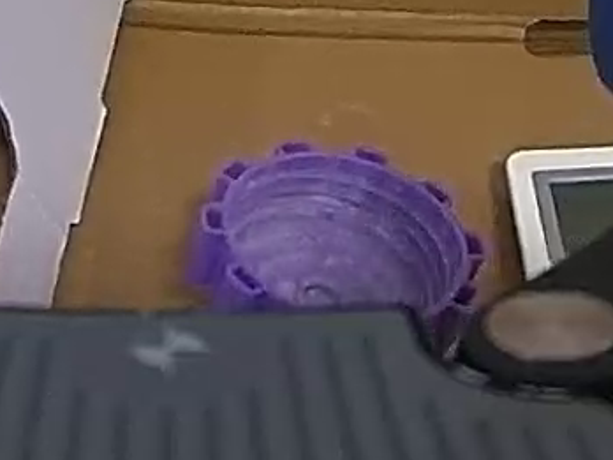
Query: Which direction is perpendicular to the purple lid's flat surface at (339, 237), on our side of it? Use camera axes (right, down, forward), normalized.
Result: x=0.13, y=-0.44, z=-0.89
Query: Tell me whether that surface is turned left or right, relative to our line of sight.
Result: right
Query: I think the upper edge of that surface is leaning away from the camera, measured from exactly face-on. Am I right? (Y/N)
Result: Y
